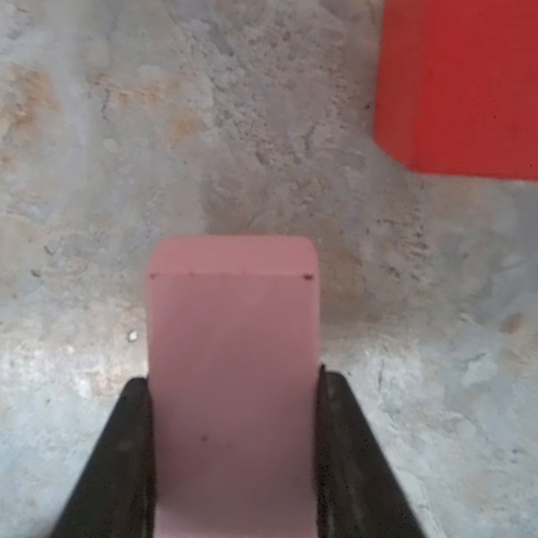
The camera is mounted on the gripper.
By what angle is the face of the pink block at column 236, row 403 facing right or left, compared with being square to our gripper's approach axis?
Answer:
Left by 2 deg.
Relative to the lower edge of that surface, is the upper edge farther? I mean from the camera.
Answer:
No.
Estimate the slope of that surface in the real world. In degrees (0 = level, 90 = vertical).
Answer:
3 deg.
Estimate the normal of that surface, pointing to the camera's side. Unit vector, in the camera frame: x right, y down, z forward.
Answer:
(0.03, 0.36, -0.93)
